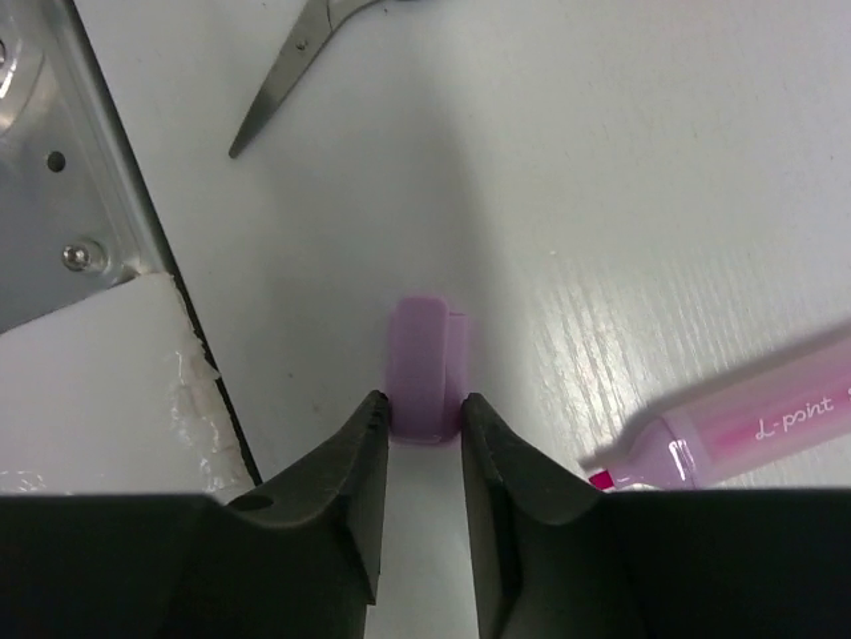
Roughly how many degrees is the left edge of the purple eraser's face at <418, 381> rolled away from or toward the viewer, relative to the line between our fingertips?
away from the viewer by 8 degrees
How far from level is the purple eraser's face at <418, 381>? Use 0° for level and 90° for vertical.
10 degrees
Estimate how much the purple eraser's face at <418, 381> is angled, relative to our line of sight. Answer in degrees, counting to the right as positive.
-10
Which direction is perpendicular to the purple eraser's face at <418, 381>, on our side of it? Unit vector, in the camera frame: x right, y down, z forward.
x=-0.16, y=-0.08, z=-0.98
